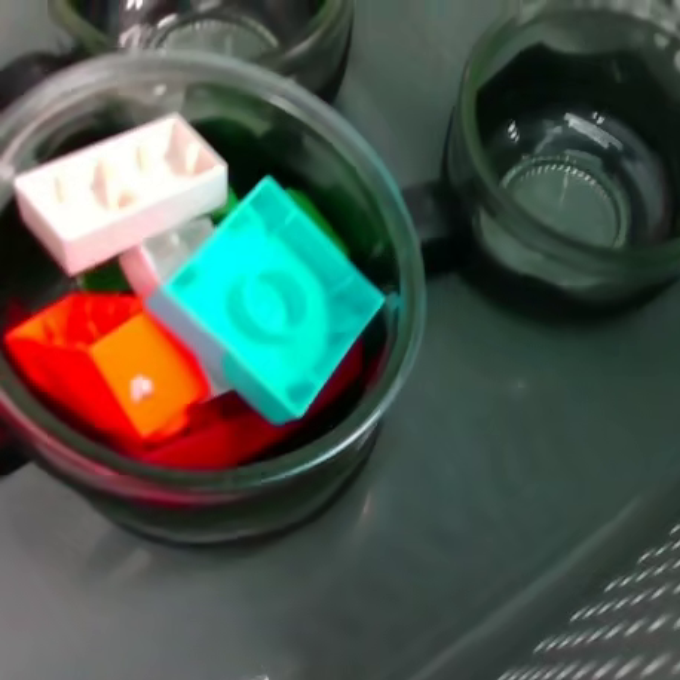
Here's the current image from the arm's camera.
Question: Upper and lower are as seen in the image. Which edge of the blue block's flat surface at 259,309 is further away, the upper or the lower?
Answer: upper

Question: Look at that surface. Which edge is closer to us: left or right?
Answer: left

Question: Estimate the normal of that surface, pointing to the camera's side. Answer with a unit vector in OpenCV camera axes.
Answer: [0.55, -0.33, -0.77]

